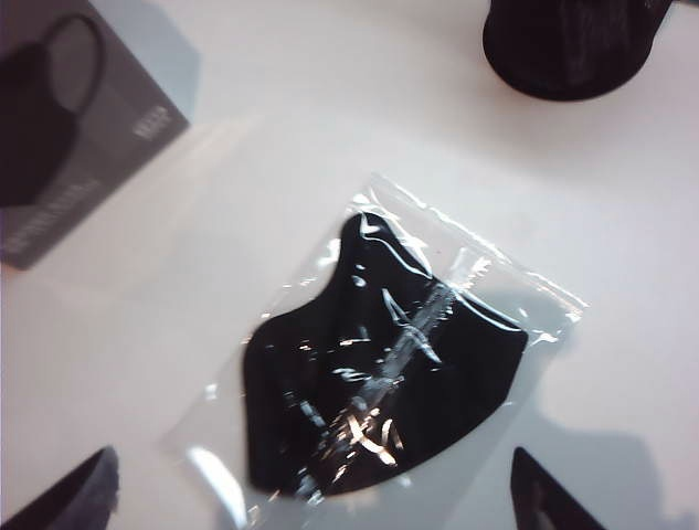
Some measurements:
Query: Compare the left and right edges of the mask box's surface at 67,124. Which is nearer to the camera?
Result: the left edge
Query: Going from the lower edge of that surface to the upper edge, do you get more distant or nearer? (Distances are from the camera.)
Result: nearer
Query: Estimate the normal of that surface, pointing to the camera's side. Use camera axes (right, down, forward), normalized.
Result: [0.67, 0.66, -0.35]
